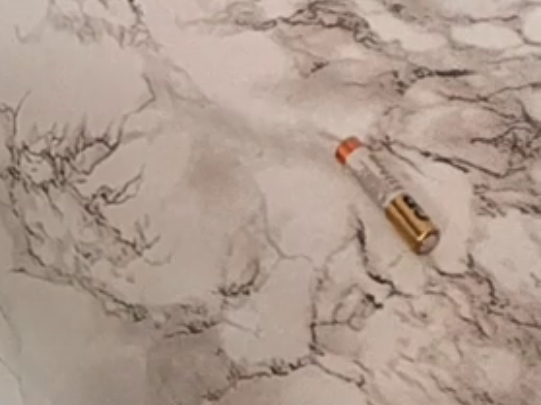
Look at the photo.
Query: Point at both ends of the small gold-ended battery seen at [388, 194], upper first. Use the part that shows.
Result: [343, 141] and [432, 249]
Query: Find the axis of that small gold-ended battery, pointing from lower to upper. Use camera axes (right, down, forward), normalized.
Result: x=-0.53, y=-0.68, z=0.50
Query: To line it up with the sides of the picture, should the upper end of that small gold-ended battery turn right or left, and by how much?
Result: Turn it right by 40 deg
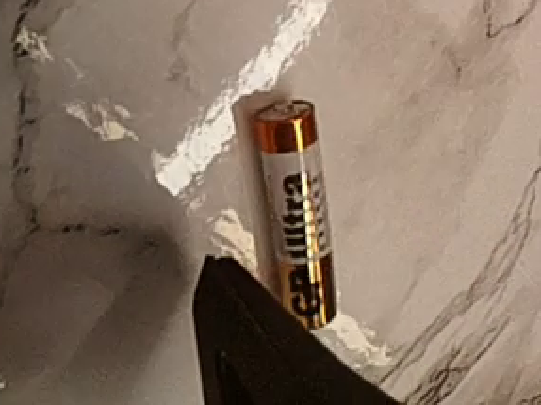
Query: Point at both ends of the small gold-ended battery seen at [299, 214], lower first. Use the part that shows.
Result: [309, 328] and [283, 101]
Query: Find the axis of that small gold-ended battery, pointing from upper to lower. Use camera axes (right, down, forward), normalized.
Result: x=0.14, y=0.91, z=0.39
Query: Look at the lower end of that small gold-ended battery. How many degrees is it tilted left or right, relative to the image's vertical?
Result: Right by 7 deg
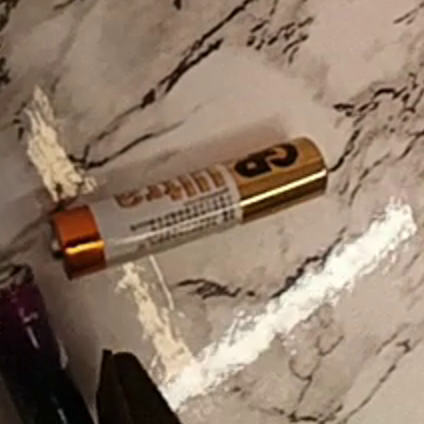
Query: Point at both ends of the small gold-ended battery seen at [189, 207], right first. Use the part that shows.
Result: [324, 160] and [53, 248]
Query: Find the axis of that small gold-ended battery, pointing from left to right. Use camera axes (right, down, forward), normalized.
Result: x=0.91, y=-0.30, z=0.28
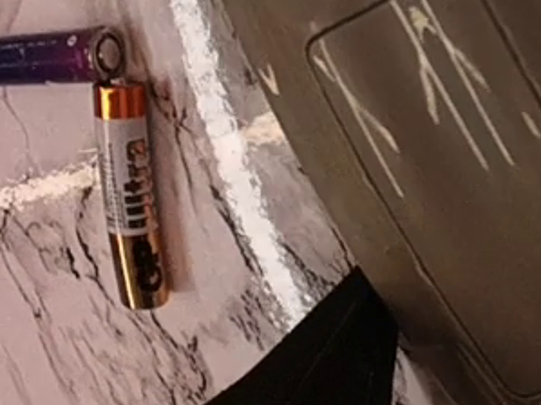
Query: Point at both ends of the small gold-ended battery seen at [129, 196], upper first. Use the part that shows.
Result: [116, 82] and [152, 308]
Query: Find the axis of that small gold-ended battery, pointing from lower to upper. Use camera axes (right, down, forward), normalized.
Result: x=-0.10, y=-0.95, z=-0.30
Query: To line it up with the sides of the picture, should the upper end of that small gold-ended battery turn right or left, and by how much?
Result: Turn it right by 9 deg
